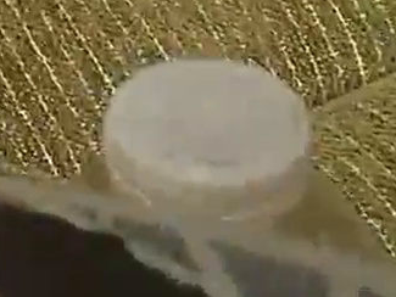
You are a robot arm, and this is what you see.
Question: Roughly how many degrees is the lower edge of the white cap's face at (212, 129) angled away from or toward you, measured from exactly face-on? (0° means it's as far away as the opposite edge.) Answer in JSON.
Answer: {"direction": "toward", "degrees": 46}

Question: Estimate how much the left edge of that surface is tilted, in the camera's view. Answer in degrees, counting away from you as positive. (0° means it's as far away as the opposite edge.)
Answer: -5

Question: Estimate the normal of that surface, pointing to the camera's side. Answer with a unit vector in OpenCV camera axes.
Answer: [0.05, -0.71, -0.70]

